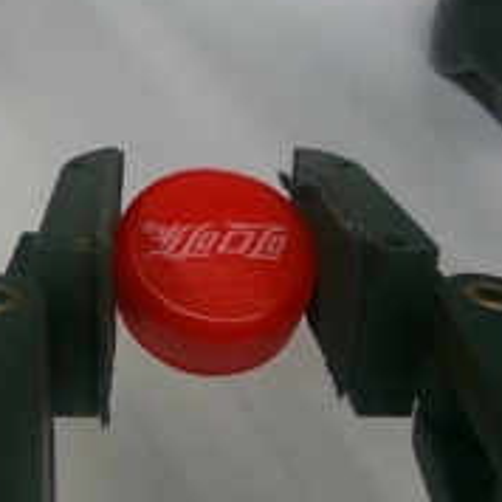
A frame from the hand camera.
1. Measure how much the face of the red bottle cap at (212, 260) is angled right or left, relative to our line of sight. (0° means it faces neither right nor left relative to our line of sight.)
8 deg right
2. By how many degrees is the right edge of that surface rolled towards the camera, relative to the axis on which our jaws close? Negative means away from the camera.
-2
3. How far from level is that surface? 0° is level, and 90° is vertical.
12 deg
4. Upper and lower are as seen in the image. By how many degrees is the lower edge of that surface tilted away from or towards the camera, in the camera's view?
29 deg towards the camera
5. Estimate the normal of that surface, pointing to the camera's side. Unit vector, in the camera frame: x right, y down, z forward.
x=0.18, y=-0.49, z=-0.85
